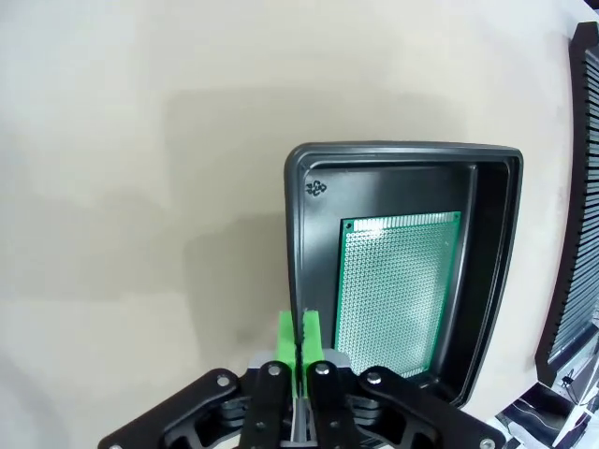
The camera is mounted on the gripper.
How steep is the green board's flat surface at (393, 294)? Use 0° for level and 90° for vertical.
6°

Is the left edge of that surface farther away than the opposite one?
no

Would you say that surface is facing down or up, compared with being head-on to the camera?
down

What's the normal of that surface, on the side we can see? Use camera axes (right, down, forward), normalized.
(0.28, 0.29, -0.92)

